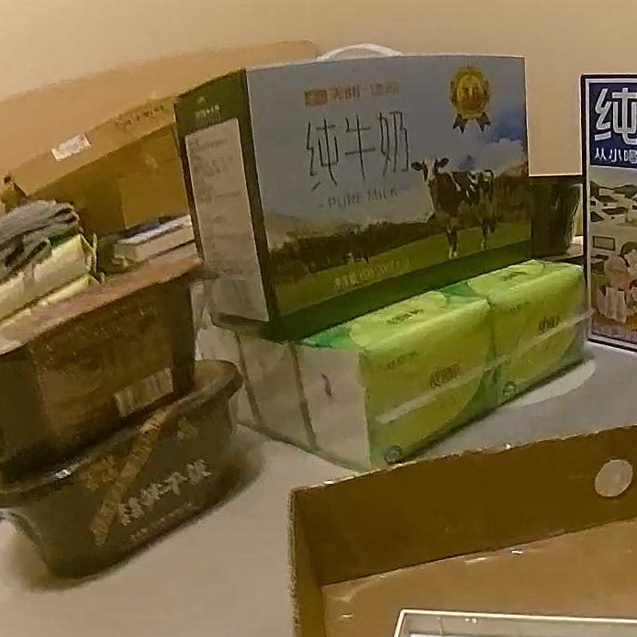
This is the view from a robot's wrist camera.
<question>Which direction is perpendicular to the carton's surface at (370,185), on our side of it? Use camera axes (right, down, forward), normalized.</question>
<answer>[0.55, 0.12, -0.83]</answer>
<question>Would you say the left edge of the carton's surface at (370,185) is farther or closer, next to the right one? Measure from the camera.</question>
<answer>closer</answer>
